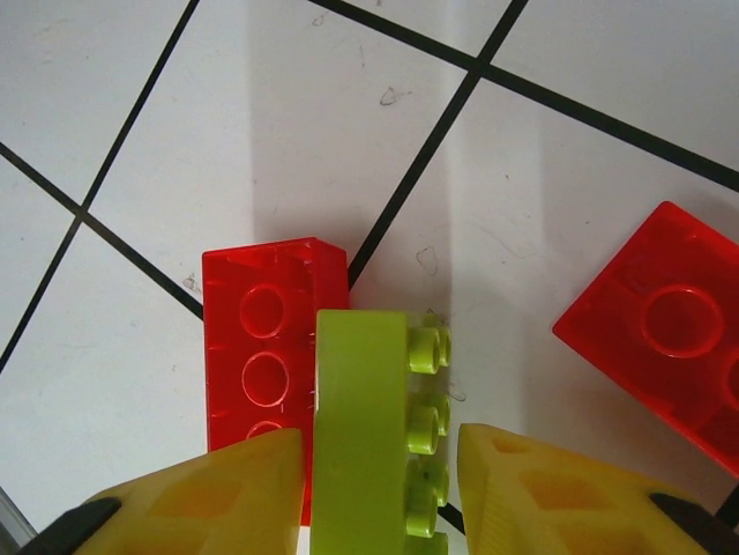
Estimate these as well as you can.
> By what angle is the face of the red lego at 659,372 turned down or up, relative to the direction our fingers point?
up by 34°
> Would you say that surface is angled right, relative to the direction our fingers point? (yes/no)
no
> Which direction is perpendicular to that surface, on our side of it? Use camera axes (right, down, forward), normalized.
(-0.30, -0.13, -0.95)
